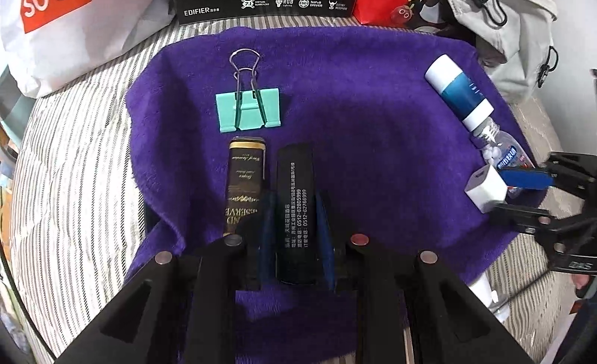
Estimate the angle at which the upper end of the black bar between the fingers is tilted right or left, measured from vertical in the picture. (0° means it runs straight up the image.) 0°
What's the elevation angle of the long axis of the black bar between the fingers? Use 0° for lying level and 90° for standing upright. 1°
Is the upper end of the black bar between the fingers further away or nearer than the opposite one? further away
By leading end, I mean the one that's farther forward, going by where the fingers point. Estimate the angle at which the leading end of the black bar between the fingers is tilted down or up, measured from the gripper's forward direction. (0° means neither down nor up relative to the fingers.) up by 44°
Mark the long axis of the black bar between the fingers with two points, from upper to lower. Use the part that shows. 295,143 and 296,285
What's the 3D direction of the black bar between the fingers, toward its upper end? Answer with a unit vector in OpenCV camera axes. x=-0.01, y=-0.94, z=0.33
